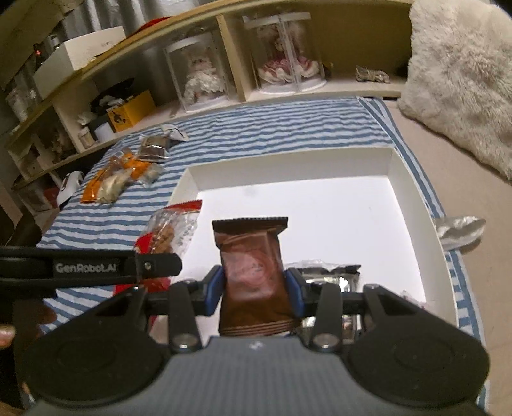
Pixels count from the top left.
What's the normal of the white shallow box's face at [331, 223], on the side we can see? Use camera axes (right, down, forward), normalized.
x=-0.21, y=-0.67, z=-0.71
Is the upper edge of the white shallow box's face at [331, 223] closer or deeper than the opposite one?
Deeper
